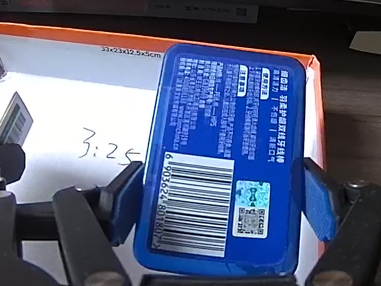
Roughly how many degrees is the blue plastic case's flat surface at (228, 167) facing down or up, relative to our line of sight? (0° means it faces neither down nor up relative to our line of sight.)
13 deg up
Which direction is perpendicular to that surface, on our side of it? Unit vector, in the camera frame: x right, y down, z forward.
[0.00, -0.28, -0.96]
